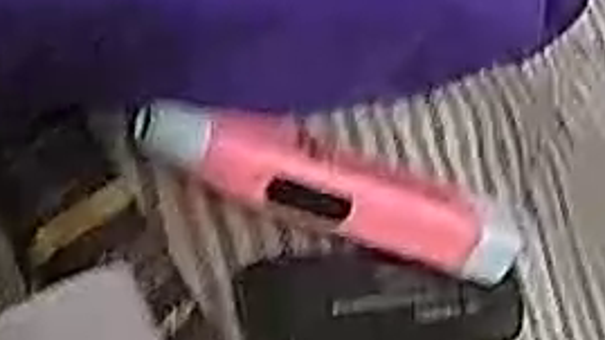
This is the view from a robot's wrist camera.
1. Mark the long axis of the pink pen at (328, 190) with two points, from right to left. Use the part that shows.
(518, 261) and (136, 122)
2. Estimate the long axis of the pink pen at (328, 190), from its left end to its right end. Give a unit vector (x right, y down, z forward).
(0.82, 0.28, 0.49)
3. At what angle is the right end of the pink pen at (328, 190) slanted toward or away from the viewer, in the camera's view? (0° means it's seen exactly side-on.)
Away by 32 deg.
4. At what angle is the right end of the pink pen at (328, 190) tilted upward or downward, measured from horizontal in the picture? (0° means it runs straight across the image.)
Down by 20 deg.
